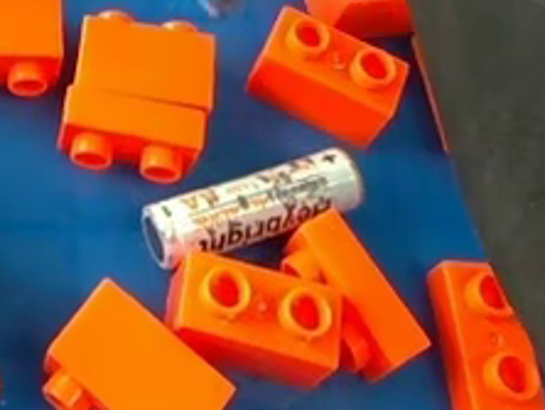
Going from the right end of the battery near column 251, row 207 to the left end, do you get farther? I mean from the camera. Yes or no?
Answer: no
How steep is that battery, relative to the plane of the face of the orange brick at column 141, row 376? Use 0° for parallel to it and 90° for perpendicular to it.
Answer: 5°
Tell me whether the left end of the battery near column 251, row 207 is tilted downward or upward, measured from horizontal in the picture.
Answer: downward
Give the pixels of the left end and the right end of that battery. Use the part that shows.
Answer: column 145, row 239 and column 359, row 173
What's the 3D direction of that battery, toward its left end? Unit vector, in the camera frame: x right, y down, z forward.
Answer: (-0.86, 0.29, -0.43)
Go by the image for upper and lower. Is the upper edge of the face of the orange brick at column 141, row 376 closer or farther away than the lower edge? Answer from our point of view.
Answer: farther away
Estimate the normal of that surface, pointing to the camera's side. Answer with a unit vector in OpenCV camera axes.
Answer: (0.23, -0.36, -0.91)
